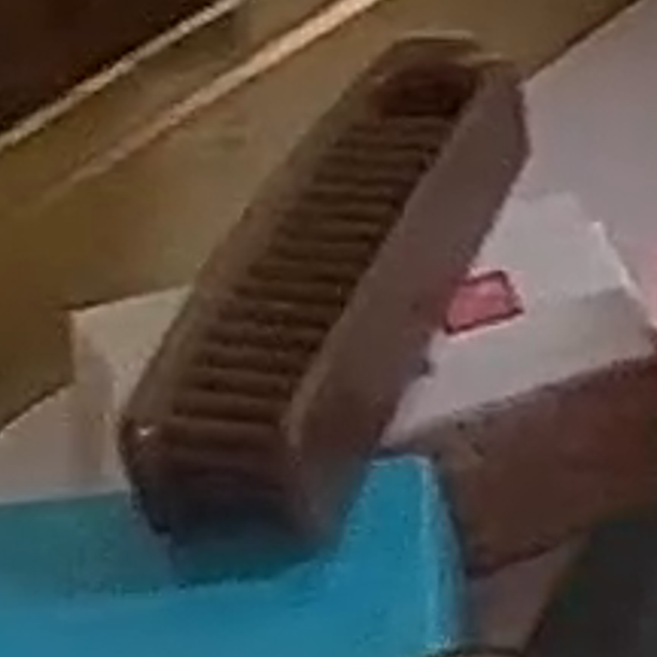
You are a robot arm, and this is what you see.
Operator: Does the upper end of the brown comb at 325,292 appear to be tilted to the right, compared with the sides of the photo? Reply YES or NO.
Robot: YES
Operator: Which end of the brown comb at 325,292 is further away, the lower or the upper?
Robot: Upper.
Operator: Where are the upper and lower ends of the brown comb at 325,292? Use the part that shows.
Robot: 482,46 and 179,542
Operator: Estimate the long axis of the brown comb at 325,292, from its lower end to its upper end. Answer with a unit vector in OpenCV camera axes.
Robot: [0.35, -0.55, 0.75]
